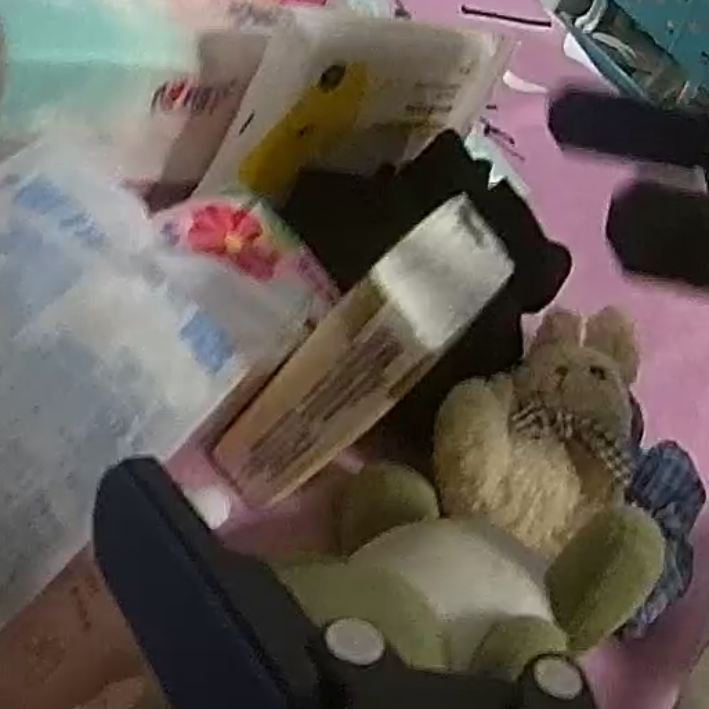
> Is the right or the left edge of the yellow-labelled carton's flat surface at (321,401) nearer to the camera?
the right edge
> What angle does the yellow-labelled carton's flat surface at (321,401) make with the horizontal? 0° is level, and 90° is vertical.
86 deg
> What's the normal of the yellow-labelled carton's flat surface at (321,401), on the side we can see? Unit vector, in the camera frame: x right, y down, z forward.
[-0.49, 0.45, -0.75]
